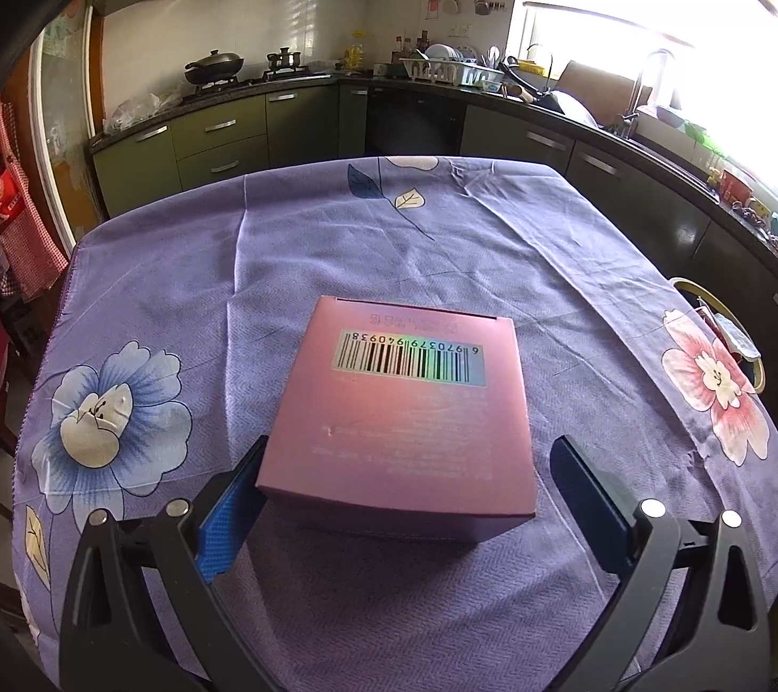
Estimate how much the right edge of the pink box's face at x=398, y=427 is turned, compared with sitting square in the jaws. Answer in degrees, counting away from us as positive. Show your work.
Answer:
Normal (right, down, forward): x=0.03, y=-0.64, z=-0.77
Line between the fingertips: x=1.00, y=0.01, z=-0.06
Result: 4
